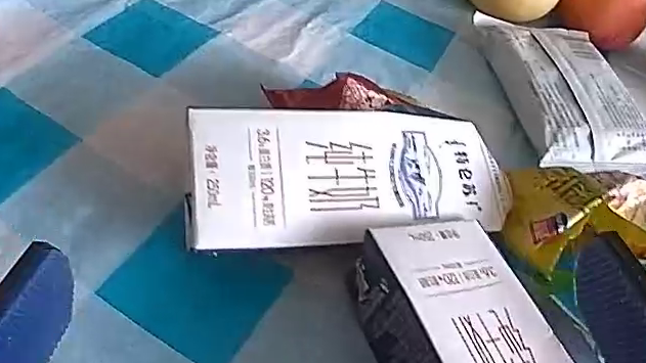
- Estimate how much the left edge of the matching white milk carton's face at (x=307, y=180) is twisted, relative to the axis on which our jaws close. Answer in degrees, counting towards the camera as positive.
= 19
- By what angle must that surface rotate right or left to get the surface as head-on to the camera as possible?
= Turn it 19 deg left
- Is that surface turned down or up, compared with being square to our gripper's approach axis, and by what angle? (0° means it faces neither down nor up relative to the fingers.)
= 39 deg up
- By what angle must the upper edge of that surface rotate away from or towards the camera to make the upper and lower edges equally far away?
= Turn it 14 deg towards the camera
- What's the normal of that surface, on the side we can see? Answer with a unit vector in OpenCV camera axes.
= (0.33, -0.23, -0.91)
